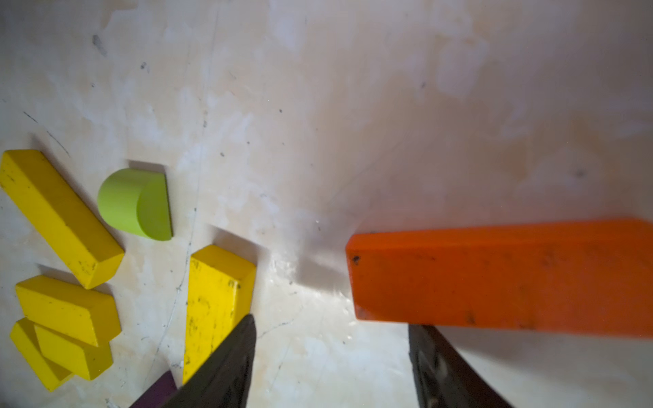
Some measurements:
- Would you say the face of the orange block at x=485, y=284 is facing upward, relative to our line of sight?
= No
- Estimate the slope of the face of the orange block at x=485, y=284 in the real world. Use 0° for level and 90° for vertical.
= 2 degrees
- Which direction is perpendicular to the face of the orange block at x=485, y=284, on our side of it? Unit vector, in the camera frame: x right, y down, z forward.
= [-0.30, 0.19, -0.94]
